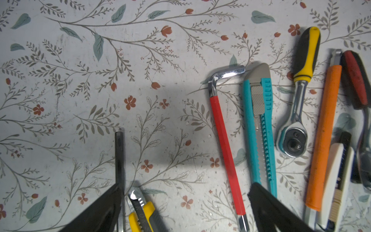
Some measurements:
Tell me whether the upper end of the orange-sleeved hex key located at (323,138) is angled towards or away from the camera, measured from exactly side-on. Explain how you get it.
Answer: Ends: upper (337,49); lower (309,227)
Axis, lower to upper (right, down, forward): (0.28, -0.95, 0.11)
Result: away
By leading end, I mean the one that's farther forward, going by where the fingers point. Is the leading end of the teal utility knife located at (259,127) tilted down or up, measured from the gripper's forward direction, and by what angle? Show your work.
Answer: Ends: upper (255,64); lower (263,194)
Axis, lower to upper (right, down, forward): (-0.04, -1.00, 0.05)
Fingers: (-0.01, -0.45, 0.89)
Result: up by 61 degrees
